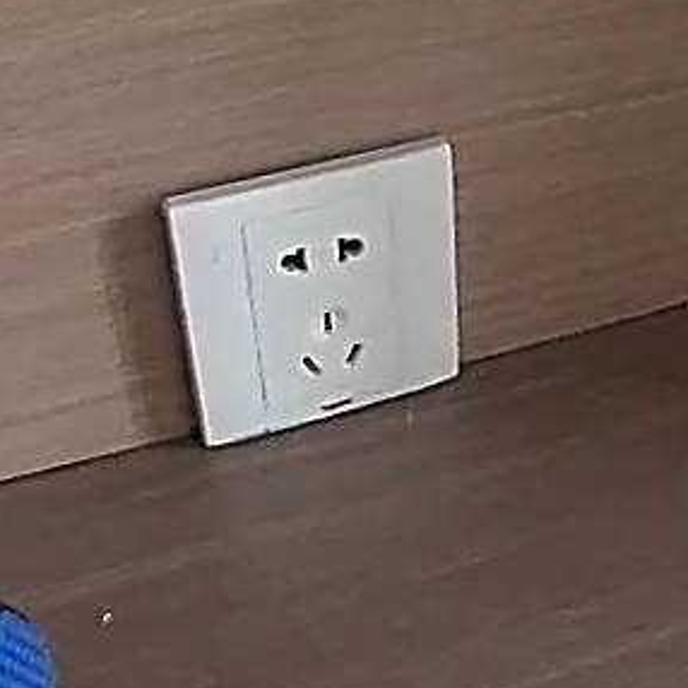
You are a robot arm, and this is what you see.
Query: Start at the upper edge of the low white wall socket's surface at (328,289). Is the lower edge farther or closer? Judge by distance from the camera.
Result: farther
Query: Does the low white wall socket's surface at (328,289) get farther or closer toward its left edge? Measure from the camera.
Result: closer
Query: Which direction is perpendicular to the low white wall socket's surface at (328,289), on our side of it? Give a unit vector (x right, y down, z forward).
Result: (0.34, 0.52, -0.78)
